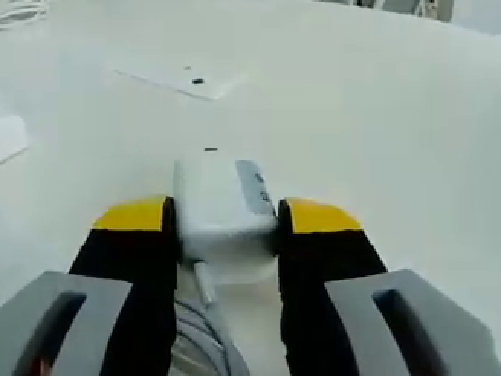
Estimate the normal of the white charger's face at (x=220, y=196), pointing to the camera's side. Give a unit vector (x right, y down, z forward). (0.06, -0.77, -0.64)
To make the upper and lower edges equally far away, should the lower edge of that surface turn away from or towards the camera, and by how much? Turn it 48 deg away from the camera
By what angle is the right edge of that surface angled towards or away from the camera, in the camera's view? 1 deg away
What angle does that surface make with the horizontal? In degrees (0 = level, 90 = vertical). 2 deg
